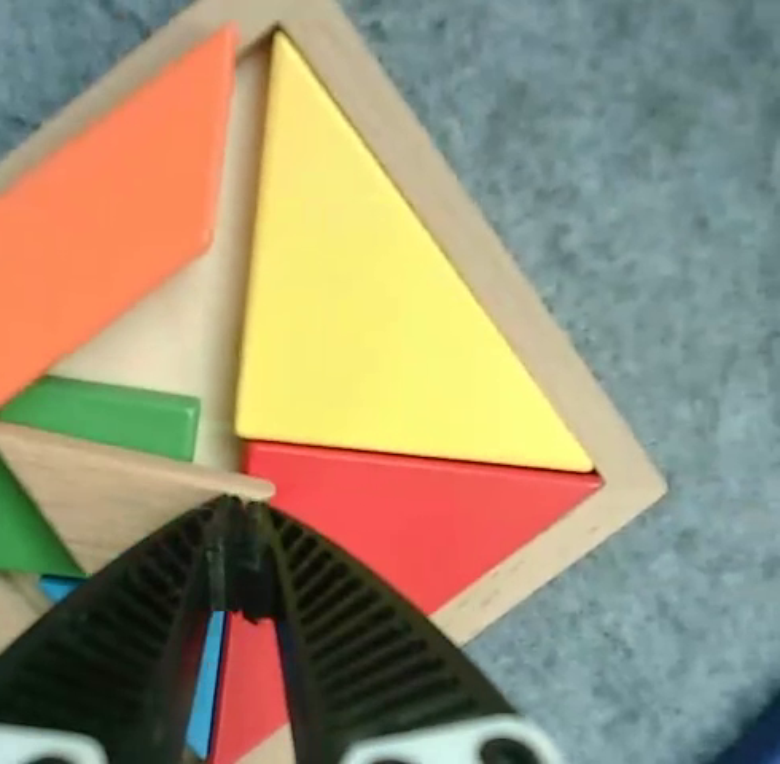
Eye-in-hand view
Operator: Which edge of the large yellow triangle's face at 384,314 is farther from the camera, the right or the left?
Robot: the right edge
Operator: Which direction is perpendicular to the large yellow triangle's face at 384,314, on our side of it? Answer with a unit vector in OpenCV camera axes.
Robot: [0.22, 0.16, -0.96]
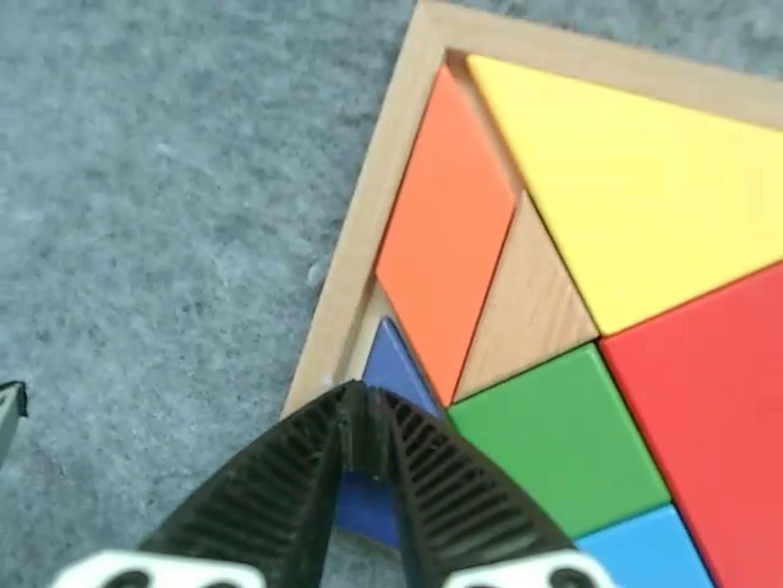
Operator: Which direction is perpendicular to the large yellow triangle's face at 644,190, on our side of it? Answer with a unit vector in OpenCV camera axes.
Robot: [-0.25, -0.02, -0.97]
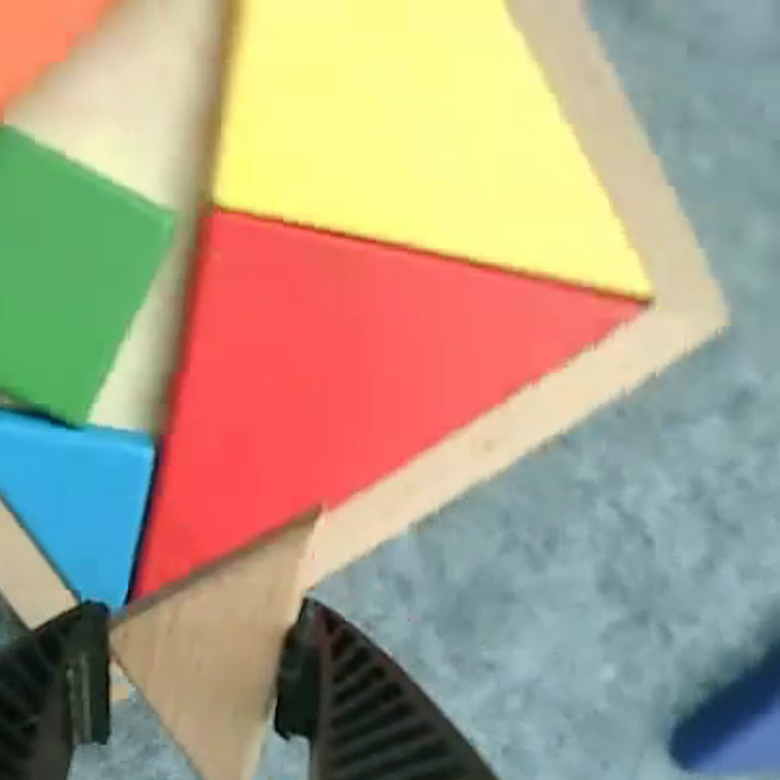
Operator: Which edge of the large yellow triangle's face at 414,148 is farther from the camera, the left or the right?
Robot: the right edge
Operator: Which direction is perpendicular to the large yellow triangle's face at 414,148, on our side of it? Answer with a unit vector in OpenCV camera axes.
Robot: [0.28, 0.18, -0.94]
